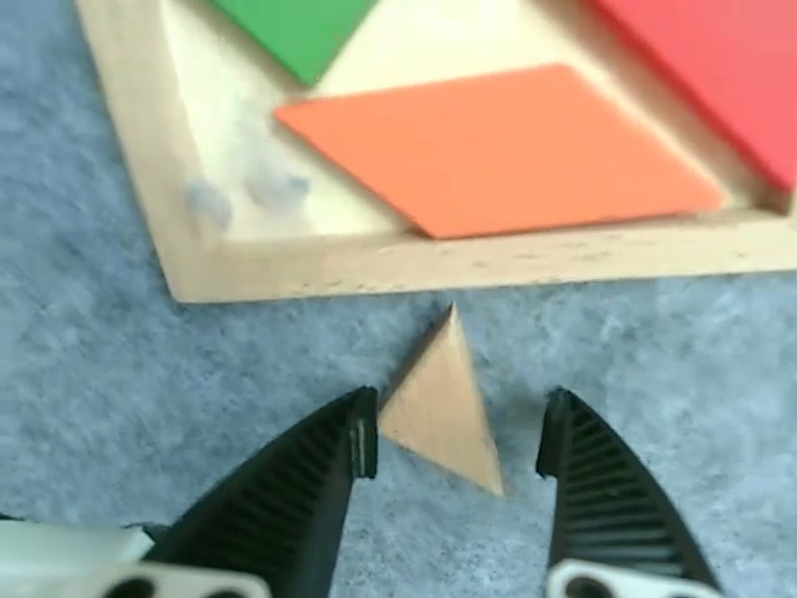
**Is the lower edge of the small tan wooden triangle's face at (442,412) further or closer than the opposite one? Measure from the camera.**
Further.

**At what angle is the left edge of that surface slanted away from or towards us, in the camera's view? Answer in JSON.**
{"direction": "away", "degrees": 2}

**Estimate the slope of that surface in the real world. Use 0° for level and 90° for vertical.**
2°.

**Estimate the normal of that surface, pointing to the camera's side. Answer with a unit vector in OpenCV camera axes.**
x=-0.10, y=0.45, z=-0.89

